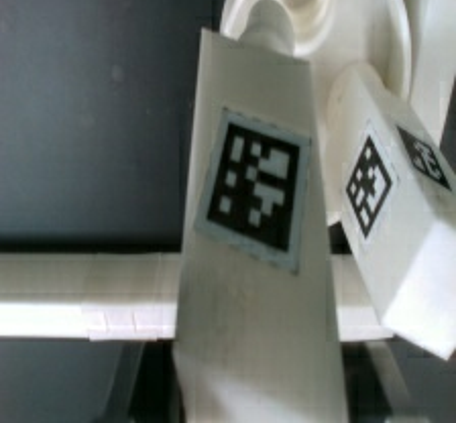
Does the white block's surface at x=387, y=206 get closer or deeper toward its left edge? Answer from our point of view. Deeper.
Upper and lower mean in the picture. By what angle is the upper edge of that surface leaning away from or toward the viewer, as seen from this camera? Away by 11 degrees.
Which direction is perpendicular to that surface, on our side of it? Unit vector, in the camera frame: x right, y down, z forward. [-0.93, -0.14, -0.34]
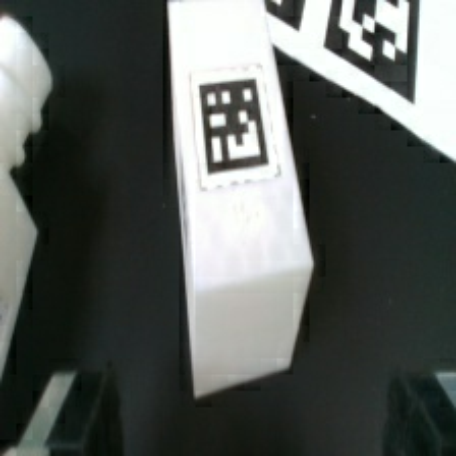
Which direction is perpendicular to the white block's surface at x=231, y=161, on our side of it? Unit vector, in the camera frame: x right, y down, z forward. [0.10, -0.46, -0.88]
